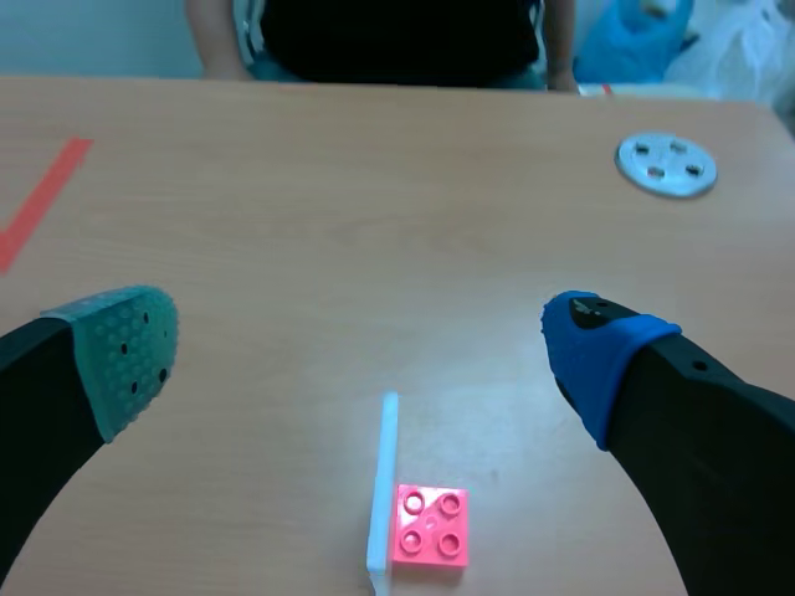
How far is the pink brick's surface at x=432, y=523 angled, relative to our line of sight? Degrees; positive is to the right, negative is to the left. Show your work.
Normal (right, down, forward): x=0.09, y=-0.54, z=-0.83
Result: 9
